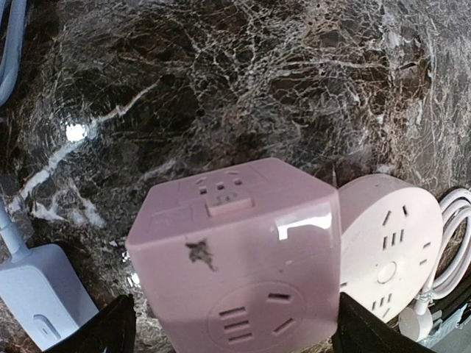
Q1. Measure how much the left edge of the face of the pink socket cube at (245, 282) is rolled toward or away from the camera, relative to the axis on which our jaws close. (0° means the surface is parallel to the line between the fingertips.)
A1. 8° toward

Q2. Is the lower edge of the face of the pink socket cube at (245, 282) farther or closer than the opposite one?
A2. Farther

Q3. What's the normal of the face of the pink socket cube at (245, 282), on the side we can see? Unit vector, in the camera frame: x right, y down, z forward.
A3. [0.16, 0.23, -0.96]

